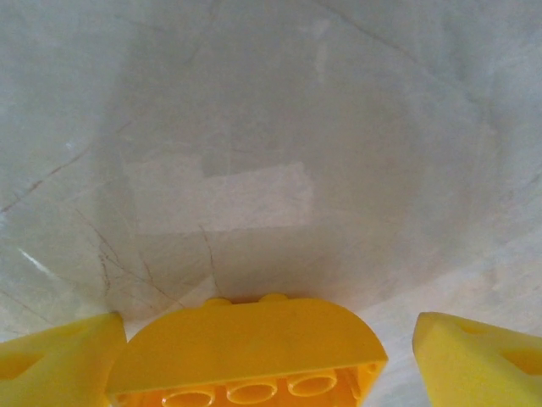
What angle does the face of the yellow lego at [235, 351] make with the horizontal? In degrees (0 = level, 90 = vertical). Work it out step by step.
Normal (right, down, forward): [0.02, -0.80, -0.59]
Up: [0.15, 0.63, -0.76]
Result: 87°

